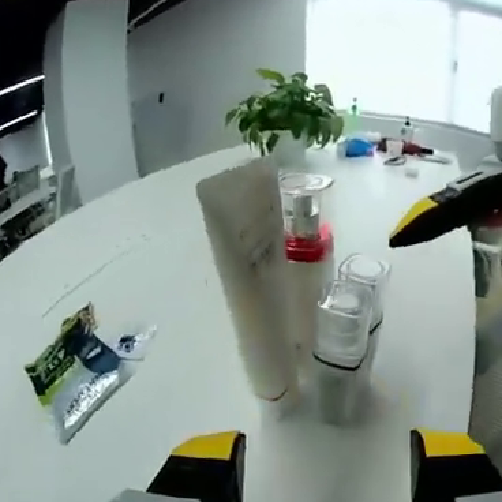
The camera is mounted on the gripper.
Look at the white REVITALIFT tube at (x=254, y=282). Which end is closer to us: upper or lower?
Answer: Upper.
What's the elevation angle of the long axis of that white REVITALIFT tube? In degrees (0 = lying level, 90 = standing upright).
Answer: 88 degrees.
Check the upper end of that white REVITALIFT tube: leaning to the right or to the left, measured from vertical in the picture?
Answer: Left.
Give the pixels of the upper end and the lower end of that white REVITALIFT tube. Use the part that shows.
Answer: (x=237, y=163) and (x=279, y=401)
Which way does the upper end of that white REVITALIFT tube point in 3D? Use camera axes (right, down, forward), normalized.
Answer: x=-0.14, y=-0.88, z=-0.46
